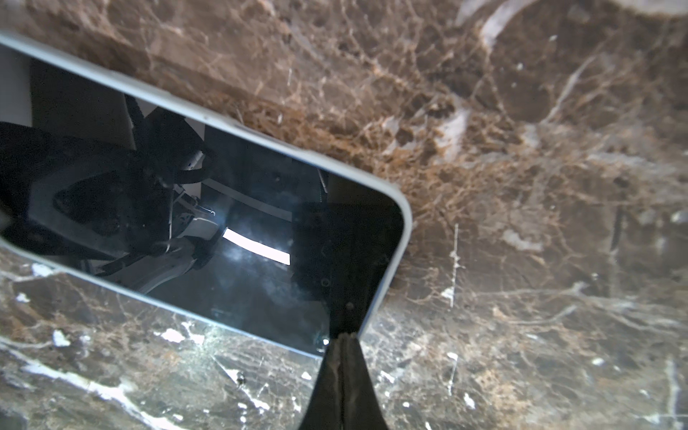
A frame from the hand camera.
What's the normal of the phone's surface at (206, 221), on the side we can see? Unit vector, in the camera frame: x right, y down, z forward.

x=-0.04, y=0.36, z=-0.93

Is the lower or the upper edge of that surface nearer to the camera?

Upper.

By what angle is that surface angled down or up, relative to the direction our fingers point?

Up by 6°.

